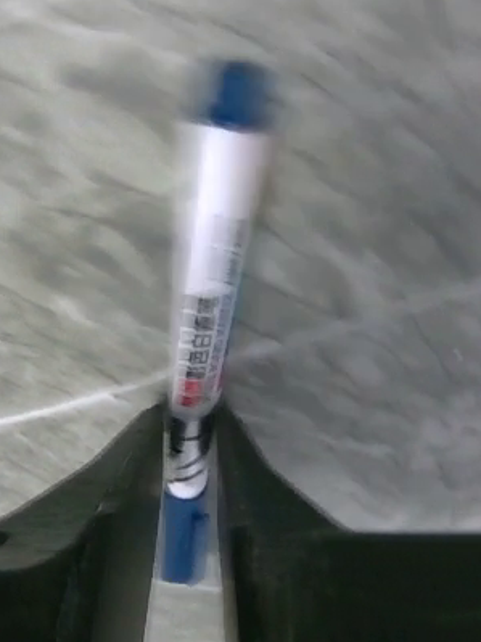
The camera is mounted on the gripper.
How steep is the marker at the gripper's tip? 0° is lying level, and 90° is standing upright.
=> 4 degrees.
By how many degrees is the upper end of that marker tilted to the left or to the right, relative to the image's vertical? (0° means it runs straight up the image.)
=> Right by 7 degrees.
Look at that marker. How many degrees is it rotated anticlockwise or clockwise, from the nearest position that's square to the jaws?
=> Clockwise by 7 degrees.
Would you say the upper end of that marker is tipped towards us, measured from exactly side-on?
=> Yes.
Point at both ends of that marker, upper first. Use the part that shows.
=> <236, 61> and <171, 582>
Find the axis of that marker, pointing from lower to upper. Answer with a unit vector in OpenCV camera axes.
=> [0.13, -0.81, -0.56]
